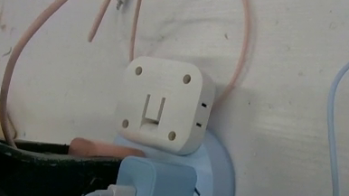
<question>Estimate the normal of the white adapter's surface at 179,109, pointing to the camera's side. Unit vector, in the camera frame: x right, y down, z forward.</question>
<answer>x=-0.57, y=-0.27, z=-0.78</answer>
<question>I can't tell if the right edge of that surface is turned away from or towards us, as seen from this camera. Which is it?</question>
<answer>towards</answer>
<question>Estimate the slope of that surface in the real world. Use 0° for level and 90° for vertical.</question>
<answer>2 degrees</answer>
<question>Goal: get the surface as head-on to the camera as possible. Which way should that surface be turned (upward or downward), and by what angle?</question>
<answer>turn it 17 degrees down</answer>
